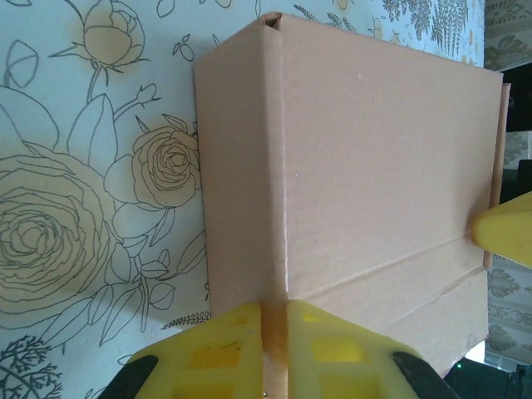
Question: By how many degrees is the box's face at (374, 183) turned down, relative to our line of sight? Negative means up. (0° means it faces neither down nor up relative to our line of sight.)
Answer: 7

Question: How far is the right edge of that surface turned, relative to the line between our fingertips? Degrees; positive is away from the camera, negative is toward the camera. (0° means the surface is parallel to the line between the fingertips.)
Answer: 37

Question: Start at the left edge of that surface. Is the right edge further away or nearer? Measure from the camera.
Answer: further away

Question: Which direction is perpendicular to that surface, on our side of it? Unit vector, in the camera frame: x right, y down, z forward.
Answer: x=0.59, y=0.10, z=-0.80

